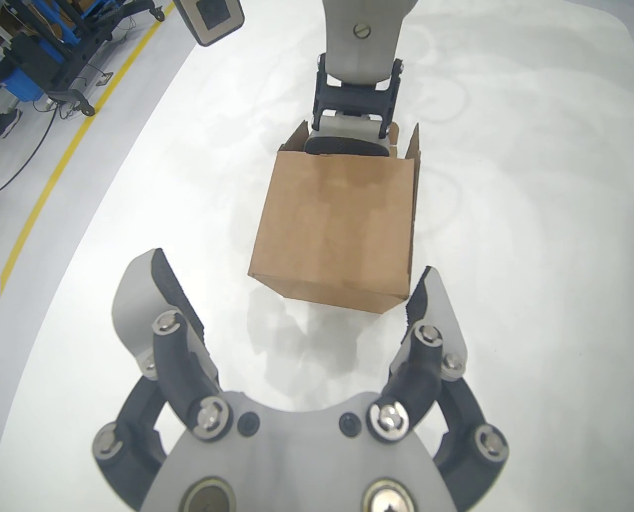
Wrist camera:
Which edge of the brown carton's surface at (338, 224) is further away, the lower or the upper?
the upper edge
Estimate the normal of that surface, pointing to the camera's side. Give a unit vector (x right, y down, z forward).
(-0.10, -0.26, -0.96)
